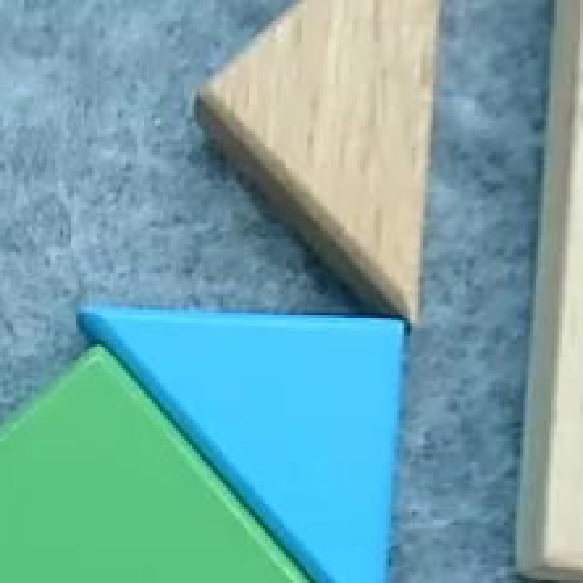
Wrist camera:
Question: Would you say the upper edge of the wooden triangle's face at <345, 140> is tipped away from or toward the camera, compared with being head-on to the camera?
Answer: Away.

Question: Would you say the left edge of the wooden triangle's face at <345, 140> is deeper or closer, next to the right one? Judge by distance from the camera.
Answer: Closer.

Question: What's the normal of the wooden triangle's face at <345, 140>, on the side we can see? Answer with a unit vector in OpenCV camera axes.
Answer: x=0.11, y=-0.27, z=-0.96

